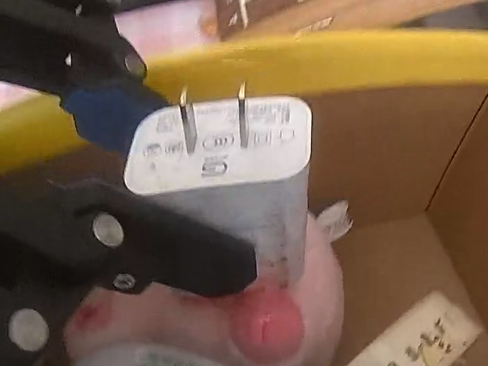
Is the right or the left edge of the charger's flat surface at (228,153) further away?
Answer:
the left edge
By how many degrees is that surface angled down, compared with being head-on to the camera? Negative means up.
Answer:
-41
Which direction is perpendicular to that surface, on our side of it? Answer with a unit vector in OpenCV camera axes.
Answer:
x=-0.10, y=-0.61, z=-0.79
